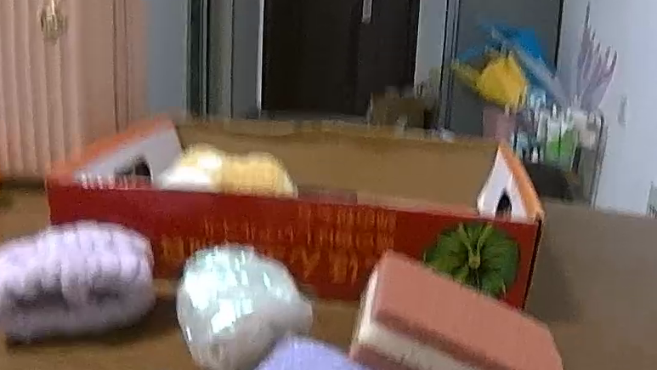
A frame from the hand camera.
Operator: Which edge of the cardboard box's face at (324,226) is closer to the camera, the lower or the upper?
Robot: upper
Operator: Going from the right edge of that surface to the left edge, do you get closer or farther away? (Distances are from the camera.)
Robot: farther away
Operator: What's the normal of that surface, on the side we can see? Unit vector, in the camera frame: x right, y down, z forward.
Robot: x=-0.16, y=0.31, z=-0.94
